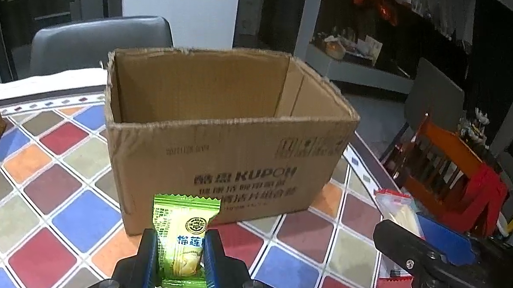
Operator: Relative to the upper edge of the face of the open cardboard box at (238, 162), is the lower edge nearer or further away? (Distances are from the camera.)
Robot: Further away.
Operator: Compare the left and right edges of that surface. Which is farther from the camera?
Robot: Right.
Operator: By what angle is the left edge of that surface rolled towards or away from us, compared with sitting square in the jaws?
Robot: 9° towards.
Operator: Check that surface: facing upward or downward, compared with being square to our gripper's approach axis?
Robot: Down.
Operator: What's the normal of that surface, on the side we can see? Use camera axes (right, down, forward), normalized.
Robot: x=0.35, y=0.67, z=-0.66
